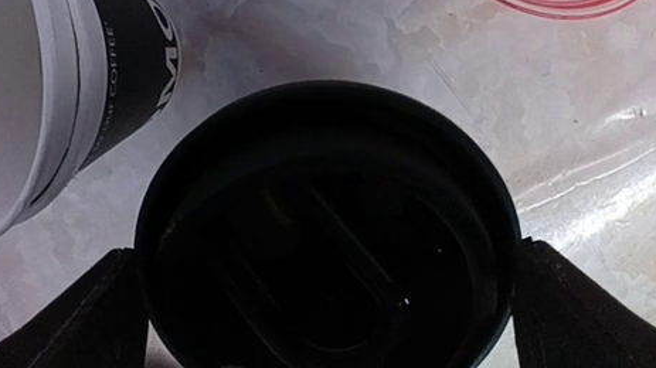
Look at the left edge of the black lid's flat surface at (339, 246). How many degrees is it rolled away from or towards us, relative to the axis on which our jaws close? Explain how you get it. Normal (right, down, forward): x=-0.01, y=0.28, z=-0.96
Line between the fingertips: x=1.00, y=-0.02, z=0.00
Result: away from us by 1°
